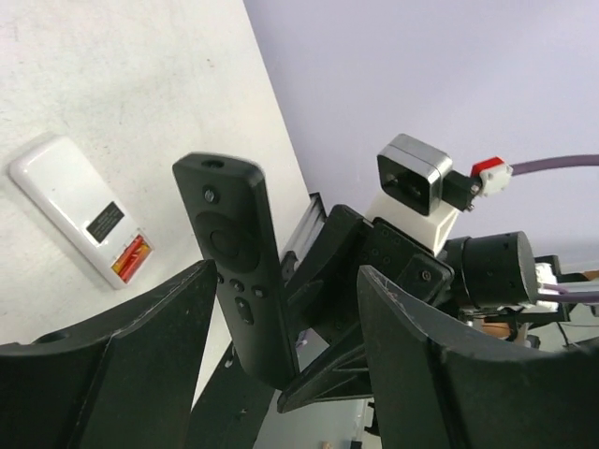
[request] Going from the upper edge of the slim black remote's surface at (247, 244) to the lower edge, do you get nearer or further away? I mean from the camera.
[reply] further away
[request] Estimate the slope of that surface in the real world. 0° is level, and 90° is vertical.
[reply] 82°
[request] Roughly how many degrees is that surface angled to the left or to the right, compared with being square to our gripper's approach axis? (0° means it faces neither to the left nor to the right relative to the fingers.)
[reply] 21° to the left
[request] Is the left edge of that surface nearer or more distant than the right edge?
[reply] more distant
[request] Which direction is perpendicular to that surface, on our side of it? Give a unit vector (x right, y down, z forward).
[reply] (-0.36, 0.62, -0.70)
